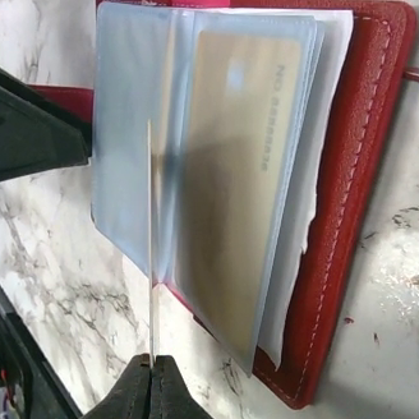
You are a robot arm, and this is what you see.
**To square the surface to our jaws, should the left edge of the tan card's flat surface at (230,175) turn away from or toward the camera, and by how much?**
Turn it toward the camera by 62 degrees.

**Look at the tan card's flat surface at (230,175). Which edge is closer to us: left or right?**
Right.

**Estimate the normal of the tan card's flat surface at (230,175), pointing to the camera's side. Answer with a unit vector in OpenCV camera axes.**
x=-0.86, y=0.06, z=-0.51

